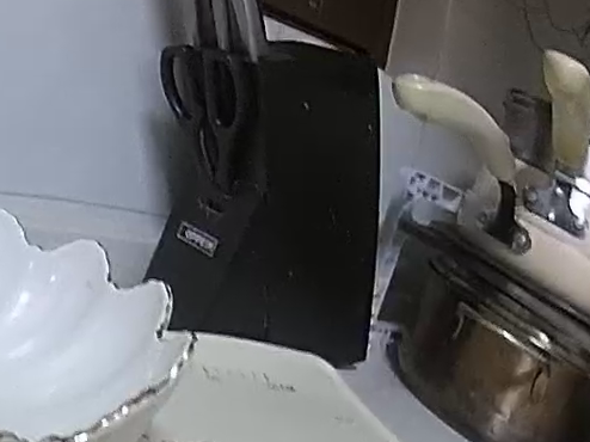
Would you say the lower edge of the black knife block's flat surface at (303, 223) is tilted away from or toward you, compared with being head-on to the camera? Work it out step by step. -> Normal (right, down, forward): [0.60, 0.29, -0.74]
Result: Away
